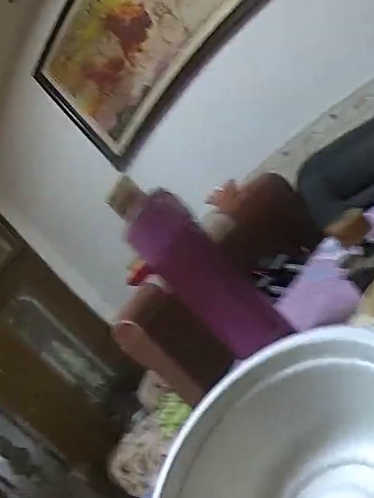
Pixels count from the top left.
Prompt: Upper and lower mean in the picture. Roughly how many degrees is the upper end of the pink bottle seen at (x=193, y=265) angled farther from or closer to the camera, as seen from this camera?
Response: Closer by 6 degrees.

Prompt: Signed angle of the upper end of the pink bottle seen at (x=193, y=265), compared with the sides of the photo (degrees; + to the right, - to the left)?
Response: -39

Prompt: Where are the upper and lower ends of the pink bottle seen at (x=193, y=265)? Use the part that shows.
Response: (x=123, y=176) and (x=268, y=354)

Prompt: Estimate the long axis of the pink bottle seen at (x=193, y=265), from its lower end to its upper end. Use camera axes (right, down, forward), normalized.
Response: x=-0.64, y=-0.77, z=-0.05

